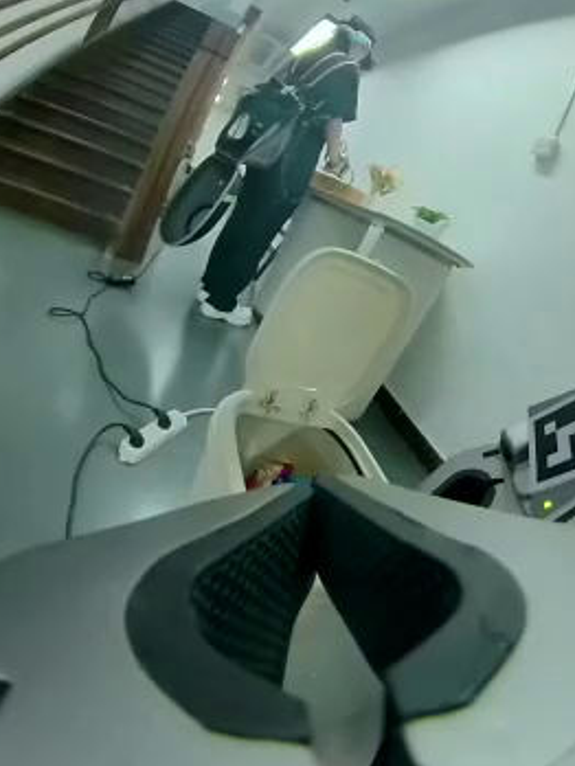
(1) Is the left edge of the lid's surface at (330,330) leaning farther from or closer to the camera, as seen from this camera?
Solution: closer to the camera
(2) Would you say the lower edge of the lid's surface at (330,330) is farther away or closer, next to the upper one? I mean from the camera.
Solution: farther away
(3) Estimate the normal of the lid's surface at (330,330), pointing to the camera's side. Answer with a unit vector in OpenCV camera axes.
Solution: x=0.23, y=0.67, z=-0.71
